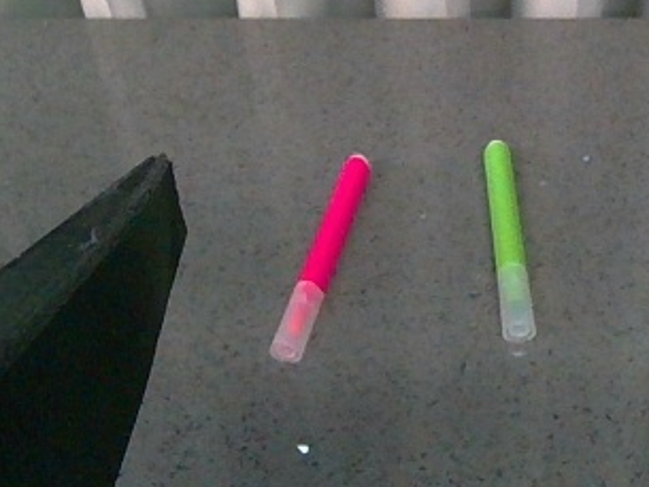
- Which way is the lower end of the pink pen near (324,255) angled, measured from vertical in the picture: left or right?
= Left
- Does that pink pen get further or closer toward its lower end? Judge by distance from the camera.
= Closer
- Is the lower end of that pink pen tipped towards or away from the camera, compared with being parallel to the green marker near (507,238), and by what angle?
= 4 degrees away from the camera
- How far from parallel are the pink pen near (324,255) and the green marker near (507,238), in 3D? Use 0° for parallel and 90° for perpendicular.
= 12 degrees
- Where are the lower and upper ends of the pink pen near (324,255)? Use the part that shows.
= (283,361) and (362,155)
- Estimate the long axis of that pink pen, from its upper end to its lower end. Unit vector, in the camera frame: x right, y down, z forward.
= x=-0.28, y=0.72, z=-0.64
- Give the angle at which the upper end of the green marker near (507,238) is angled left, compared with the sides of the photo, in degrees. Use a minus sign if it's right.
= 7
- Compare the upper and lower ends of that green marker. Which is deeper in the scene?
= The upper end
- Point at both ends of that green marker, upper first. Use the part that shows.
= (495,141) and (520,342)
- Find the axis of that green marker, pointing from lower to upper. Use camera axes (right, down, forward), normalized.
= x=0.08, y=-0.72, z=0.69
